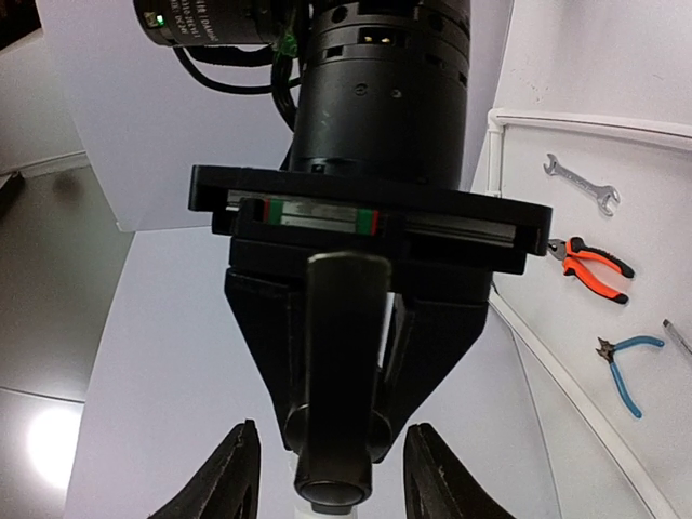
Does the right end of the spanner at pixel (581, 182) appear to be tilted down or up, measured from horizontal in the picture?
down
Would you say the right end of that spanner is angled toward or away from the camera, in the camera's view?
toward the camera
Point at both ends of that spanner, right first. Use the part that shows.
(618, 204) and (544, 162)
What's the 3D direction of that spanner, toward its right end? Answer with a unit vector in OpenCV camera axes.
x=0.07, y=0.49, z=-0.87
